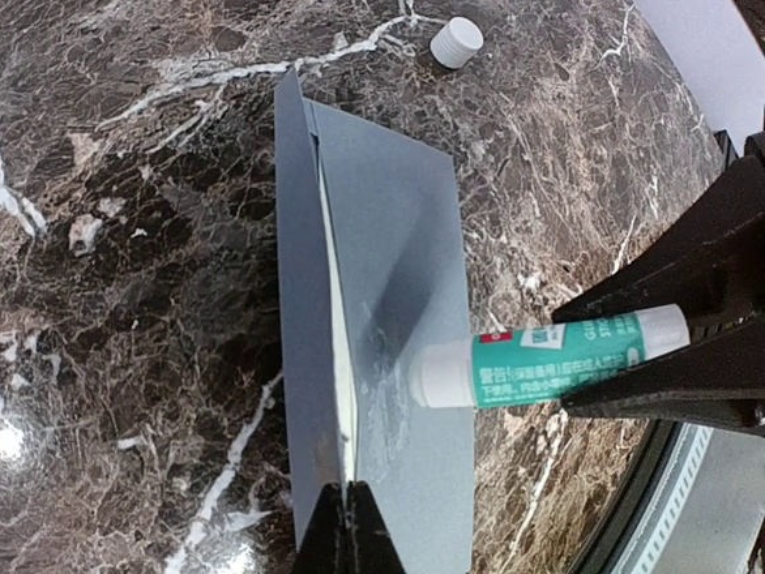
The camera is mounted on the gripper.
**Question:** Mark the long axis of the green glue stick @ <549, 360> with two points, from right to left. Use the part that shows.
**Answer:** <686, 322> and <410, 389>

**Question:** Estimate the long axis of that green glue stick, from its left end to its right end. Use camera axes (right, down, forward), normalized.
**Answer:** x=0.91, y=-0.24, z=-0.33

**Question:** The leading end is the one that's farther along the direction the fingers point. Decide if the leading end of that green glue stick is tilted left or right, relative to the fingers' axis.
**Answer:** left

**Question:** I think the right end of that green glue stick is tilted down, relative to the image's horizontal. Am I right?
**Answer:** no

